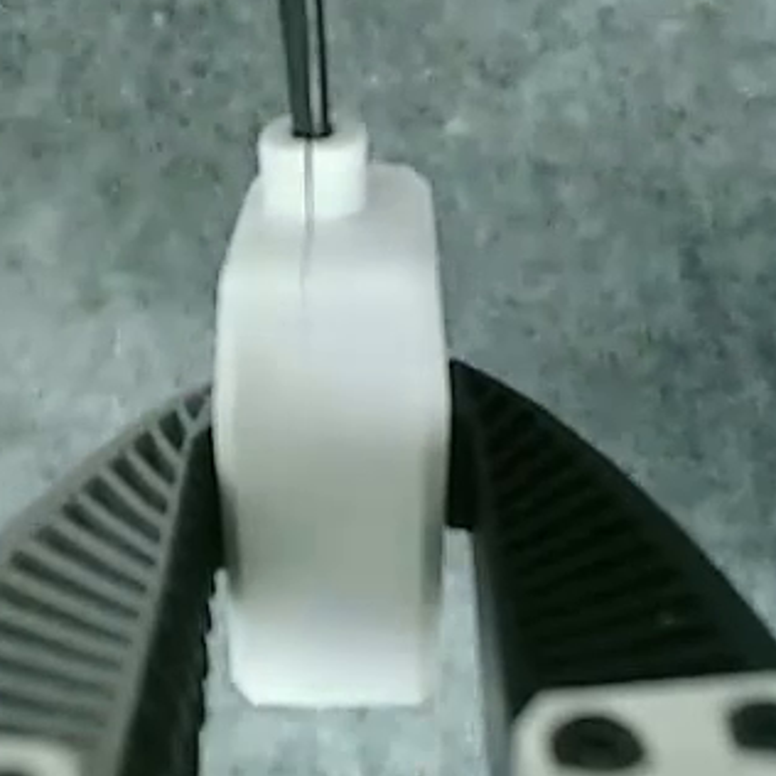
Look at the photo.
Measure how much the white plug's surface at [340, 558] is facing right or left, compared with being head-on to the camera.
Left by 4 deg.
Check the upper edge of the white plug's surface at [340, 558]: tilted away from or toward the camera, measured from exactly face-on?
Toward.
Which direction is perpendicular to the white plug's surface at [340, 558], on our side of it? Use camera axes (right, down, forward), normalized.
x=-0.02, y=0.47, z=-0.88
